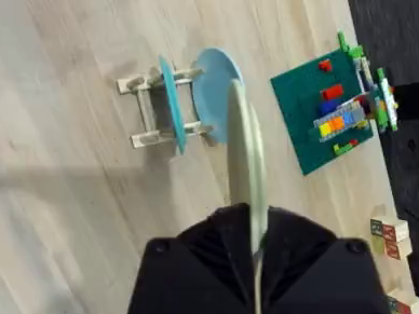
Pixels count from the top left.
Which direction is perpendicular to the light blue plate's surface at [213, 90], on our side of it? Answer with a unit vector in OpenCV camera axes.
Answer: [-0.82, 0.23, -0.52]
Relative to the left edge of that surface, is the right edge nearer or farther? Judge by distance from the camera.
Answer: Nearer.
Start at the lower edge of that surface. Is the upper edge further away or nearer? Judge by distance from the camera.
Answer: Nearer.
